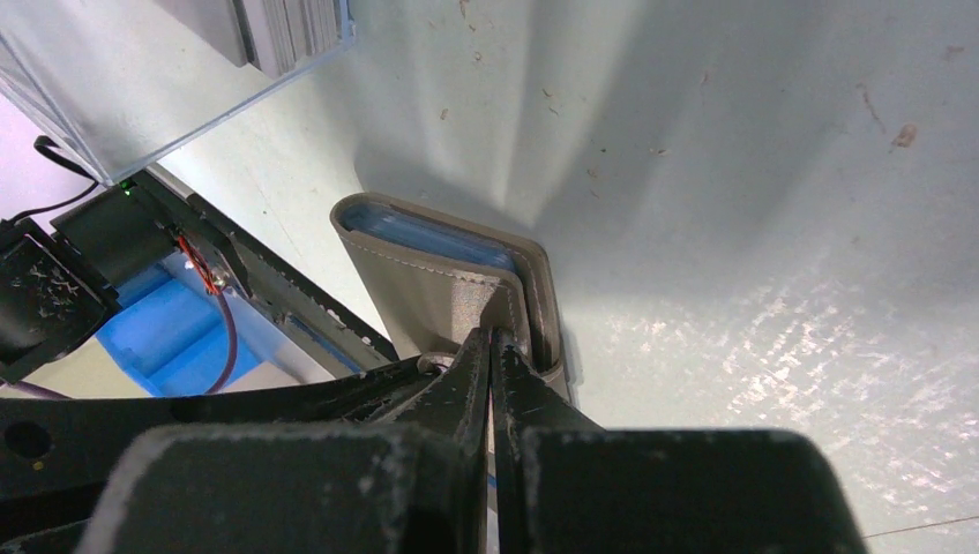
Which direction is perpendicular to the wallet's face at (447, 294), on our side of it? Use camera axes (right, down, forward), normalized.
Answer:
x=-0.46, y=0.65, z=-0.60
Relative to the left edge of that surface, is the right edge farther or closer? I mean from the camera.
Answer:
Closer.
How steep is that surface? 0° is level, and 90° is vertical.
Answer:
11 degrees.
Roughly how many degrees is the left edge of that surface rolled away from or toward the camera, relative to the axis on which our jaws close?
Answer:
Away by 27 degrees.
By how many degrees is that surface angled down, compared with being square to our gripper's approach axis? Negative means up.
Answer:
-4
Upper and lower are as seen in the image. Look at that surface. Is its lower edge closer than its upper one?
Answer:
No.
